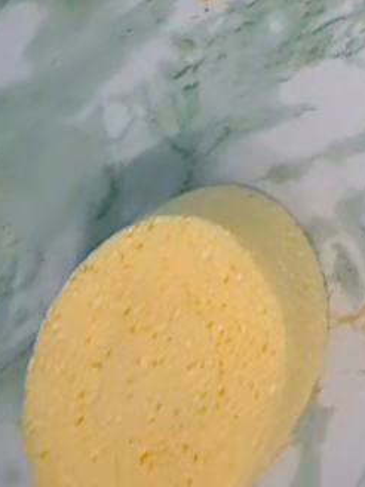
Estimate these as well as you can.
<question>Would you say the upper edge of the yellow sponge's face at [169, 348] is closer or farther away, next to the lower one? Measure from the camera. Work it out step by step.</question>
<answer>Normal (right, down, forward): x=-0.46, y=0.25, z=-0.85
Result: Closer</answer>
